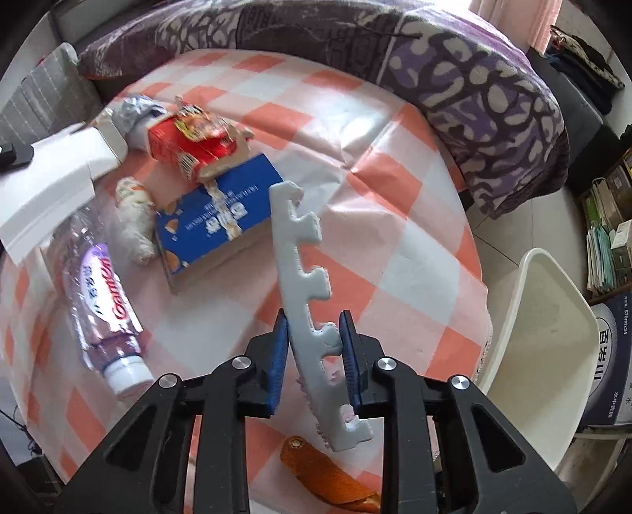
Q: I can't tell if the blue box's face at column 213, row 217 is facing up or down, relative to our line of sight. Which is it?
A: Up.
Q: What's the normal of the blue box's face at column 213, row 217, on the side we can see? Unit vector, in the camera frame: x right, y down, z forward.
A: [-0.02, -0.35, -0.94]
